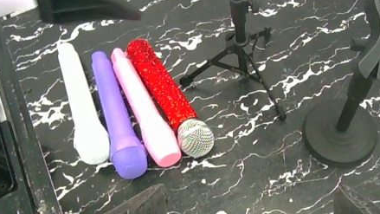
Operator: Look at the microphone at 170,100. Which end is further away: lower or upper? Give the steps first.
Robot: Ends: upper 131,41; lower 207,153
Axis, lower to upper (right, down, forward): x=-0.46, y=-0.65, z=0.60
Result: Upper
